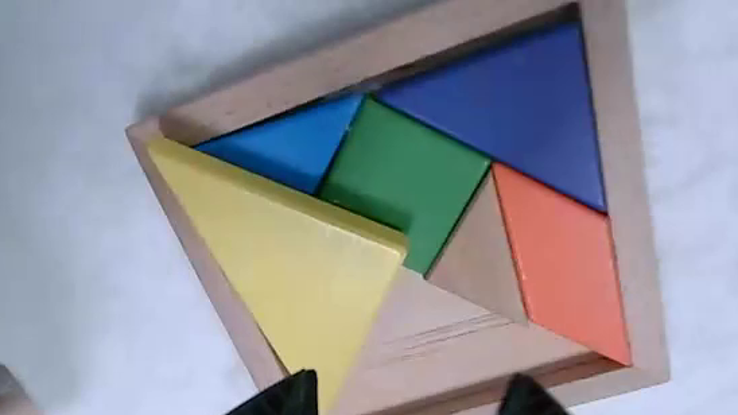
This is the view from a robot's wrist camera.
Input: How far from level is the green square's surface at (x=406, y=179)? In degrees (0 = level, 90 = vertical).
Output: 4°
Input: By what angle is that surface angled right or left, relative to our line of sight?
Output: 1° left
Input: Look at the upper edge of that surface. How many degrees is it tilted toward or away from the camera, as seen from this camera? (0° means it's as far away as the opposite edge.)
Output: 15° toward
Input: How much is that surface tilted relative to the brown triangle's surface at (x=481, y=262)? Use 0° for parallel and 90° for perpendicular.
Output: 1°
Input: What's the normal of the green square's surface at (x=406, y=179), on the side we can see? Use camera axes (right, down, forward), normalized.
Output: x=-0.07, y=0.30, z=-0.95
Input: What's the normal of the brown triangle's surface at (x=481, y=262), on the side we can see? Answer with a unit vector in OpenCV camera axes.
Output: x=-0.07, y=0.29, z=-0.96
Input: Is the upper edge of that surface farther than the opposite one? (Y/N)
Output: N
